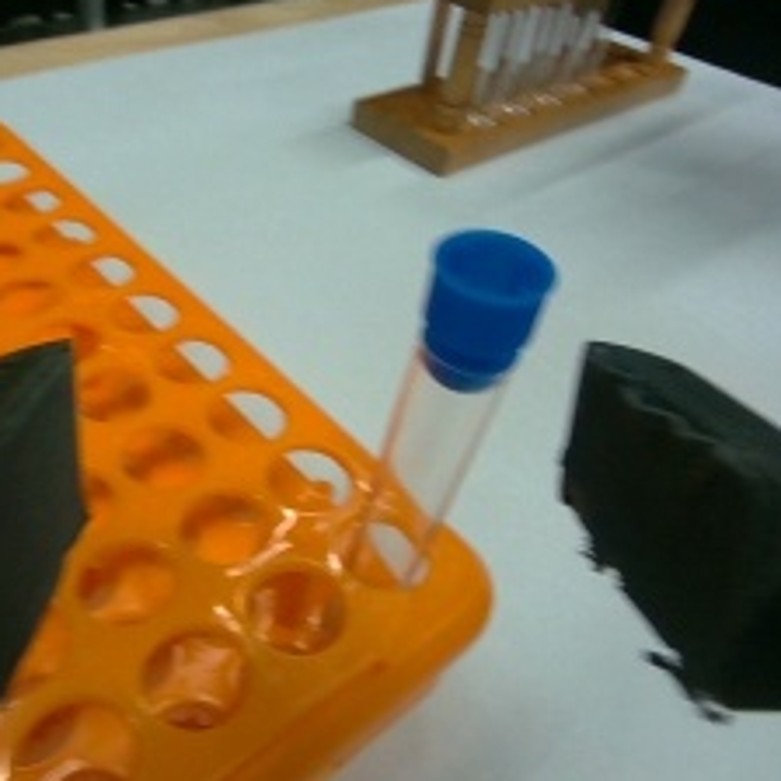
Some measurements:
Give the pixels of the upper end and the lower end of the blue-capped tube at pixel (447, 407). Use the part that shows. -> (505, 234) and (388, 578)
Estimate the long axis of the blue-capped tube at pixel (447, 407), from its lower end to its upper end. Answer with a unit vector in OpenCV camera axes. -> x=0.19, y=-0.71, z=-0.67
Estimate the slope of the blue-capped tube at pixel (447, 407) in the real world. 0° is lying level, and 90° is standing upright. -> 89°
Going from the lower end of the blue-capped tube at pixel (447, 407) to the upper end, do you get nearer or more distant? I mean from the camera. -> nearer
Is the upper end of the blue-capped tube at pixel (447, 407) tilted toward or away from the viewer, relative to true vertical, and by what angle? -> toward by 1°
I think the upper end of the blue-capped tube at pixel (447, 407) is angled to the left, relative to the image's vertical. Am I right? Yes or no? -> no
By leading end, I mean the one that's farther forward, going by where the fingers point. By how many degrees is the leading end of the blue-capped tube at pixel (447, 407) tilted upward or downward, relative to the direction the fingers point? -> down by 66°
